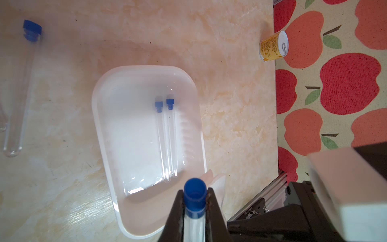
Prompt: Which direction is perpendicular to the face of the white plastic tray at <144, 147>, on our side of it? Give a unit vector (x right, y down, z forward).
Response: (0.57, 0.06, -0.82)

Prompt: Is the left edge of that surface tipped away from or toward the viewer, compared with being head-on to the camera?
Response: Toward the viewer

